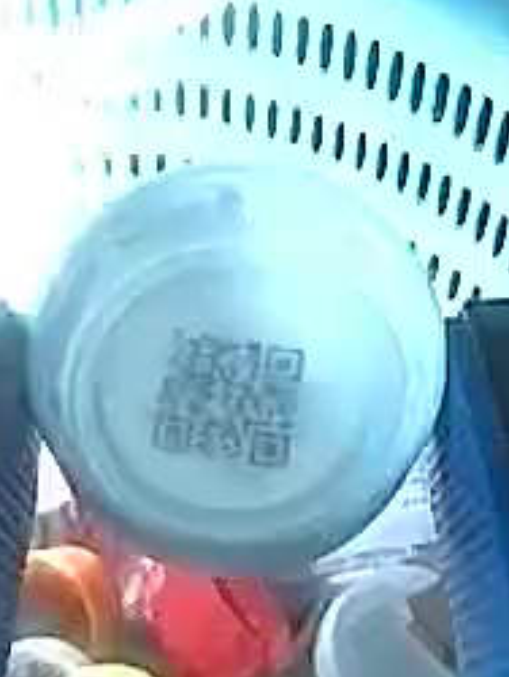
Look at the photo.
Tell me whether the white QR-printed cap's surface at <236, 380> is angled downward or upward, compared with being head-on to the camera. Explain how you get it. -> Normal (right, down, forward): x=0.02, y=-0.22, z=-0.98
Result: Up
